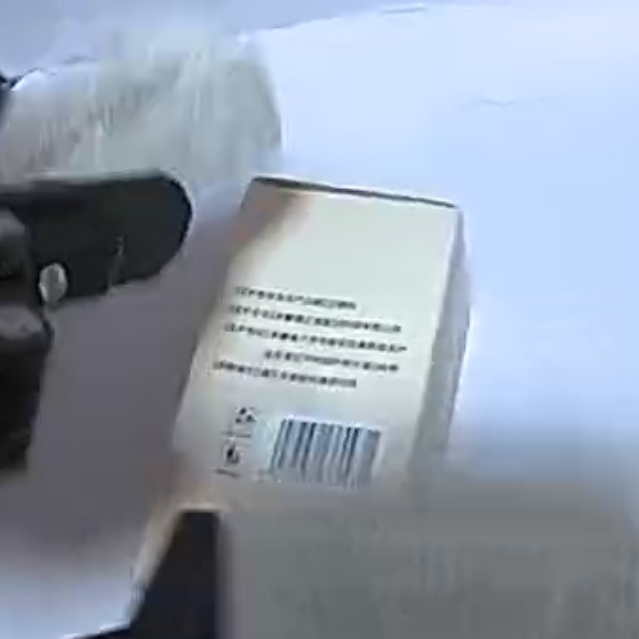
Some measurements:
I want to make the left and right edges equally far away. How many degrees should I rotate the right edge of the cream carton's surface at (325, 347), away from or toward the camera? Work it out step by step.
Normal (right, down, forward): [-0.20, -0.49, -0.85]
Result: turn it 13° away from the camera
